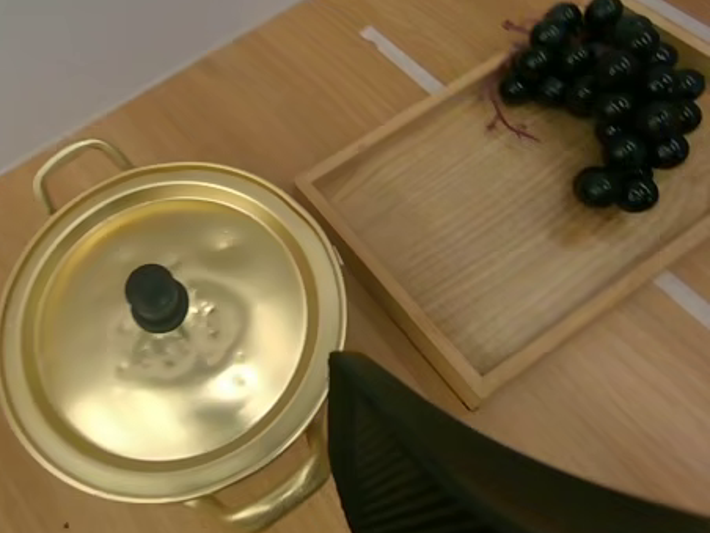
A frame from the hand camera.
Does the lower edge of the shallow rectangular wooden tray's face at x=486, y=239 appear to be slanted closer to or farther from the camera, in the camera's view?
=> closer to the camera
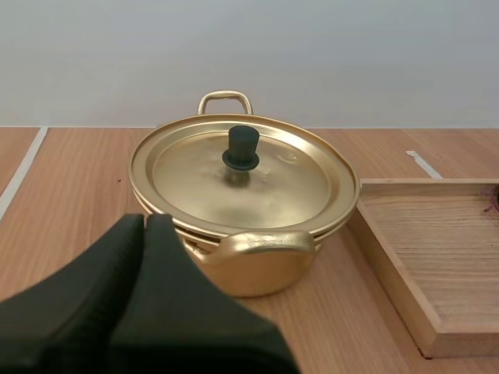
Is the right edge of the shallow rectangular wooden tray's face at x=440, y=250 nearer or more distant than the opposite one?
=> more distant
